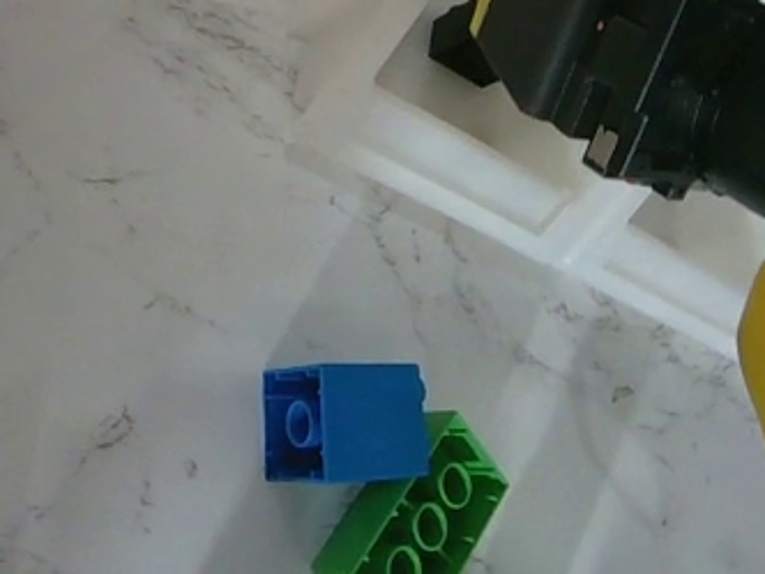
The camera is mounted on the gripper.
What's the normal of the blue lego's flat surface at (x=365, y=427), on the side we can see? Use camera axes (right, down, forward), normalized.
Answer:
[0.64, -0.13, -0.75]
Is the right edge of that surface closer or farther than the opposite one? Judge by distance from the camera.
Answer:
Farther
